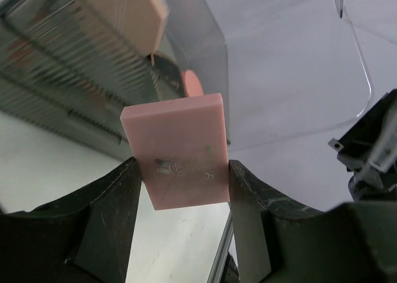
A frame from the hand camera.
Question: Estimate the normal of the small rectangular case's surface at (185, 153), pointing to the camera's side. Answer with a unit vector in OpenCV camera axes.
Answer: (0.02, 0.55, -0.83)

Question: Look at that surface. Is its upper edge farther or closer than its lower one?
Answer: Closer.

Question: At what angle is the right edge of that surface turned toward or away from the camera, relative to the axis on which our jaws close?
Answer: 1° away from the camera.

